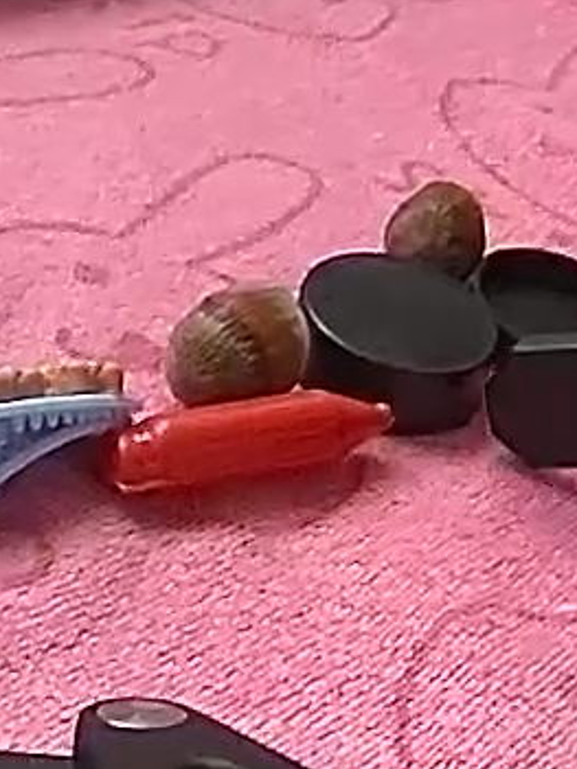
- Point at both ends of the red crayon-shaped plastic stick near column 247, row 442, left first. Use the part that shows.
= column 104, row 465 and column 389, row 418
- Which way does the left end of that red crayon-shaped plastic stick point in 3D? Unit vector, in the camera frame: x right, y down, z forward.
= (-0.86, 0.11, -0.50)
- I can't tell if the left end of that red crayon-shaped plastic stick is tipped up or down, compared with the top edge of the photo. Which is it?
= Down
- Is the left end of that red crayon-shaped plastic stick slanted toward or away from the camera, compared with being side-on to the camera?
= Toward
